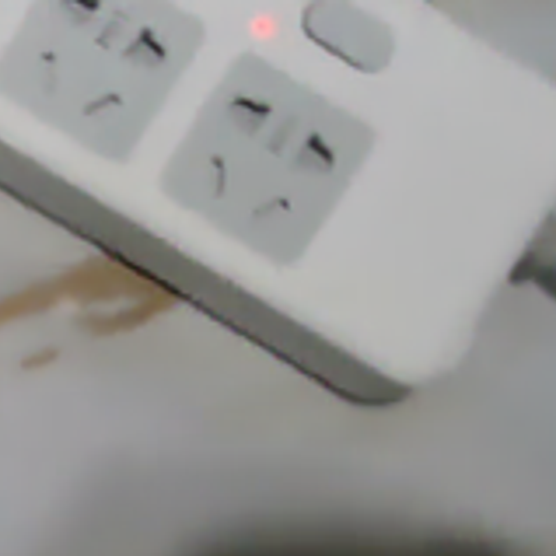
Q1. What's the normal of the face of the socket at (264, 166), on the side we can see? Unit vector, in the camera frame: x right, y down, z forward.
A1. x=0.32, y=-0.12, z=-0.94

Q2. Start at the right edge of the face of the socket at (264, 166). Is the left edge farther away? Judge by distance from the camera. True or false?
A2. False

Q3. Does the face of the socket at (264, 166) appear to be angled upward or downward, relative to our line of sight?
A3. Up

